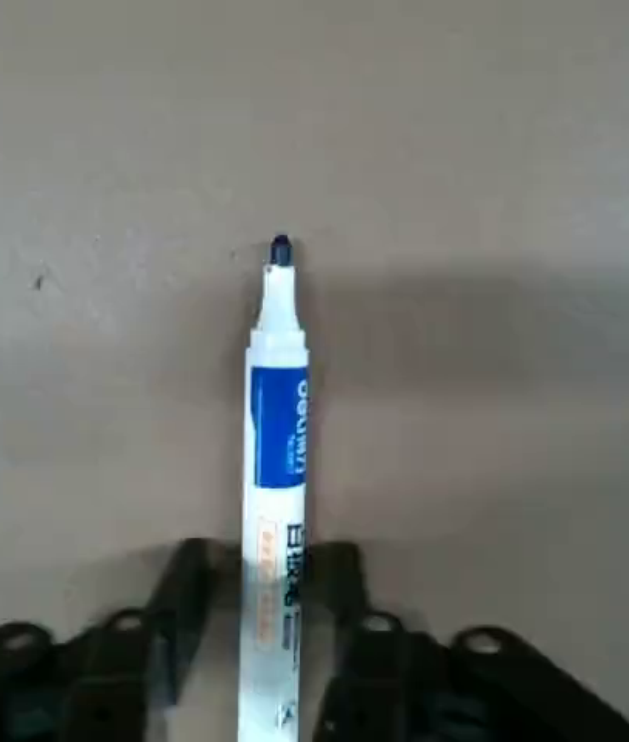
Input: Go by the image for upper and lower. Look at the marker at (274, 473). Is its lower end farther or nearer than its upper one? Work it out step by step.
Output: Ends: lower (269, 741); upper (279, 235)
Axis, upper to lower (right, down, forward): (-0.03, 1.00, 0.07)
Result: Farther.
